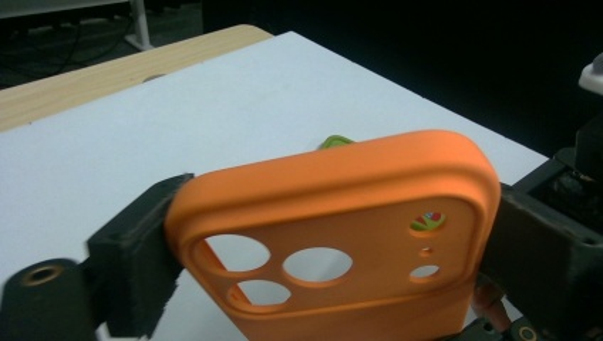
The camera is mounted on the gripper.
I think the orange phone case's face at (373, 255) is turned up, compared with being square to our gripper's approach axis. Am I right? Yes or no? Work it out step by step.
Normal (right, down, forward): x=0.02, y=0.63, z=-0.78
Fingers: x=0.00, y=-0.30, z=0.95
Result: No.
